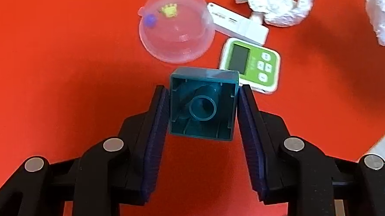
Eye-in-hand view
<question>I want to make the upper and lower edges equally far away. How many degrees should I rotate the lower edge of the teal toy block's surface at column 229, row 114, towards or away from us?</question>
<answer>Turn it 22° towards us.</answer>
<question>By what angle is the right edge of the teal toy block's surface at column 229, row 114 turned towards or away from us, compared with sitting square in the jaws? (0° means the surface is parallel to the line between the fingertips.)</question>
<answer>5° towards.</answer>
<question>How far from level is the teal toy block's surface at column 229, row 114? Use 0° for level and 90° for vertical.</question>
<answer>42°.</answer>
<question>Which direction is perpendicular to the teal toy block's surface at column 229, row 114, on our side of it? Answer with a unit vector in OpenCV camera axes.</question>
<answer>[-0.11, 0.35, -0.93]</answer>
